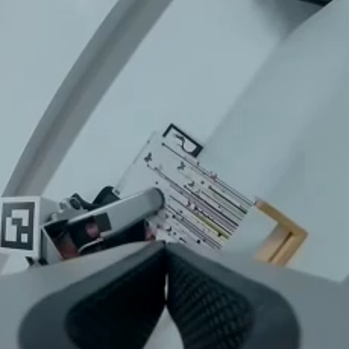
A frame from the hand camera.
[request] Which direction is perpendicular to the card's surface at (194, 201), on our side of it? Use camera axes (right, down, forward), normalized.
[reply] [-0.15, 0.00, -0.99]
